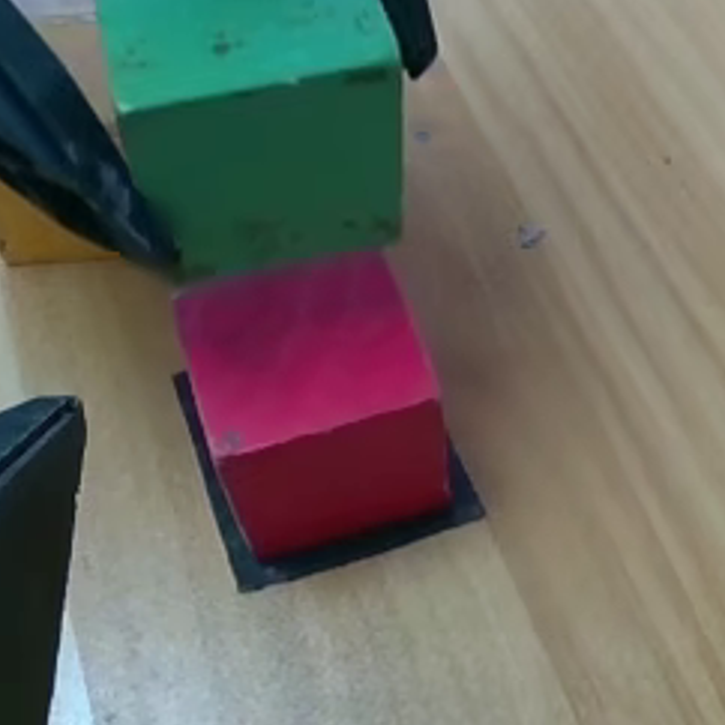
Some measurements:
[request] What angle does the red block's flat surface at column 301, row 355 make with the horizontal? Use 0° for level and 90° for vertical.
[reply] 4°.
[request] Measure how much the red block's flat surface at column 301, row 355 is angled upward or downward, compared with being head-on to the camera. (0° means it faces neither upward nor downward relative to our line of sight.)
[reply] Up by 31°.
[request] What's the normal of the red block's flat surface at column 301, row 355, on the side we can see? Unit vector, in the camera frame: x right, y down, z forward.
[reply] x=-0.06, y=-0.51, z=-0.86
